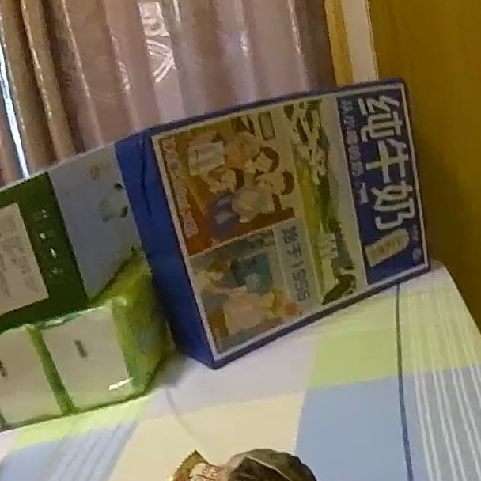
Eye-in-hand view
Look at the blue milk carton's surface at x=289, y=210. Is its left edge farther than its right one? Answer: no
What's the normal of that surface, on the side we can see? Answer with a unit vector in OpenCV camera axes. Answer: [0.47, 0.07, -0.88]
